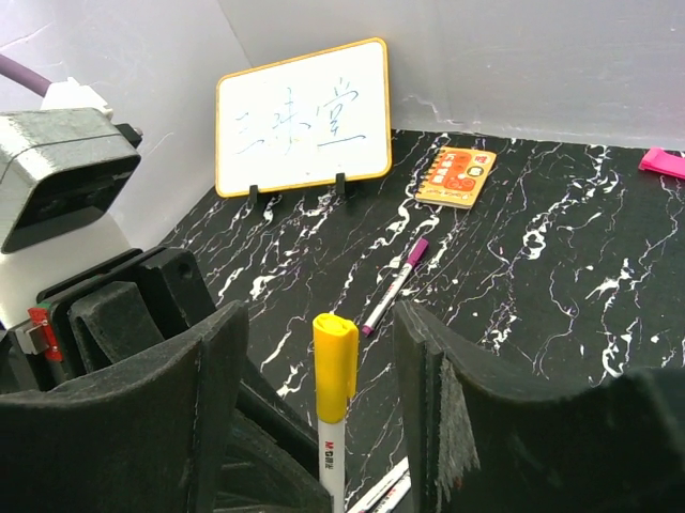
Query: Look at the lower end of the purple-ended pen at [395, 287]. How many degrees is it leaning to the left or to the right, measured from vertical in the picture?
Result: 33 deg left
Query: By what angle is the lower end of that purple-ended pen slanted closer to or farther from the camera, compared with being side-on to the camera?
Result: 25 deg closer
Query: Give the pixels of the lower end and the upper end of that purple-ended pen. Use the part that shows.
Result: [364, 334] and [425, 239]
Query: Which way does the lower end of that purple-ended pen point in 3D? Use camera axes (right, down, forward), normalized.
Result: (-0.55, 0.74, -0.40)
